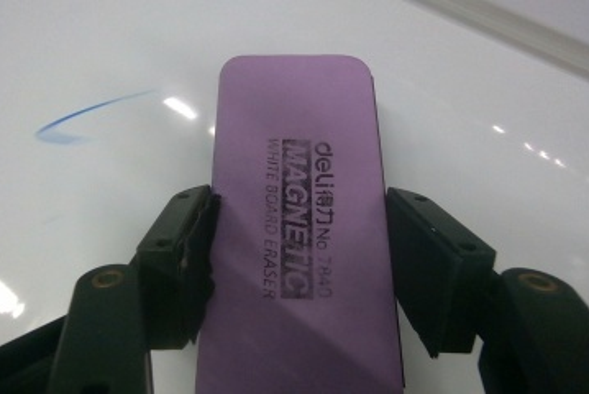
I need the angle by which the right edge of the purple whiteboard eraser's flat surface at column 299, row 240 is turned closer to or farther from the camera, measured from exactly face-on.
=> Farther by 3°
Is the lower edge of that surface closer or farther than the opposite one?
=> Closer
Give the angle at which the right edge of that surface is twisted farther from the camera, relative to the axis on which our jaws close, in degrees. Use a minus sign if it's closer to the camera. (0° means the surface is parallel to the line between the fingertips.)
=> -3
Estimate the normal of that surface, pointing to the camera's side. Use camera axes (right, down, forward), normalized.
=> [0.04, -0.32, -0.95]
